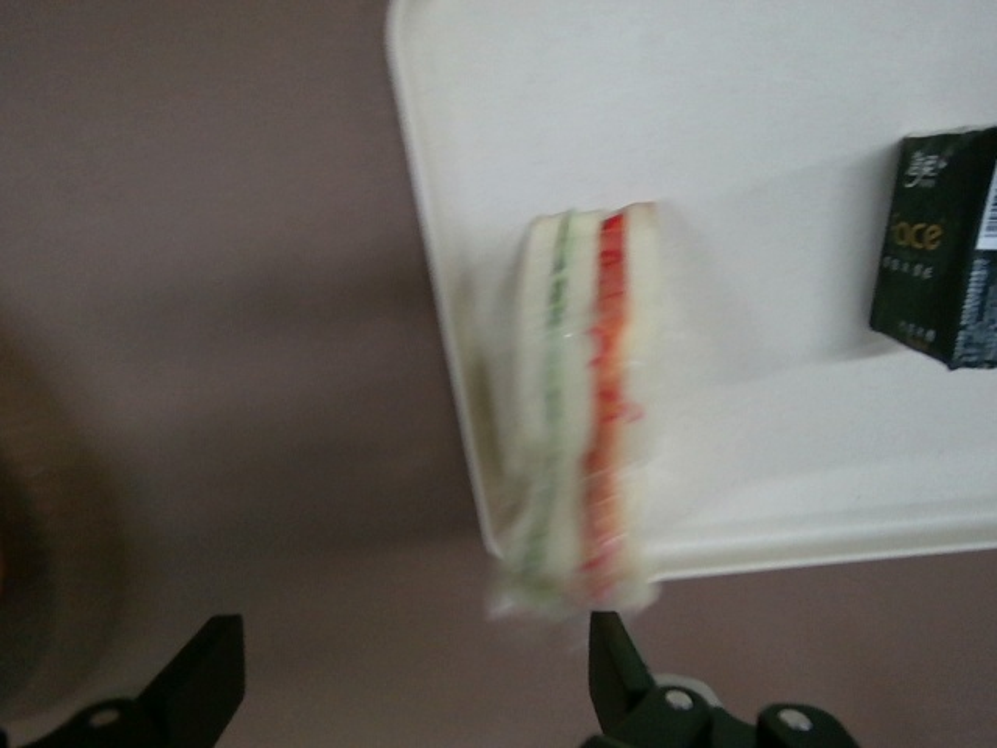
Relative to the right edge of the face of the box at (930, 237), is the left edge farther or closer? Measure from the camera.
Farther.
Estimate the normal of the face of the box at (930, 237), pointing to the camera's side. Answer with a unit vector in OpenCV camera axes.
x=-1.00, y=0.00, z=0.02
